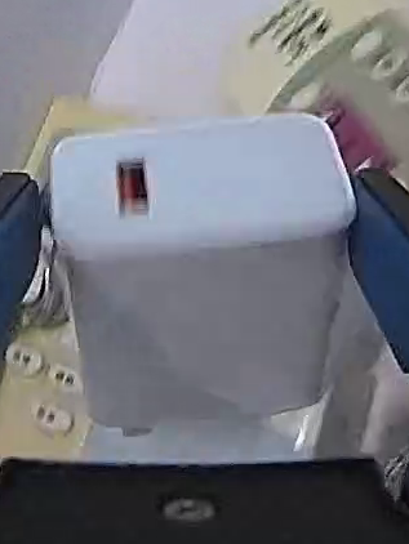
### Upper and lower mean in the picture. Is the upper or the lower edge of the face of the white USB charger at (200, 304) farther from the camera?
the lower edge

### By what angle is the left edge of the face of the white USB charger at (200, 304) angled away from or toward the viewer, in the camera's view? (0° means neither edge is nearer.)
toward the viewer by 3°

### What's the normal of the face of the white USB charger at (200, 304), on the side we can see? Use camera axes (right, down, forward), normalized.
[0.04, 0.70, -0.71]

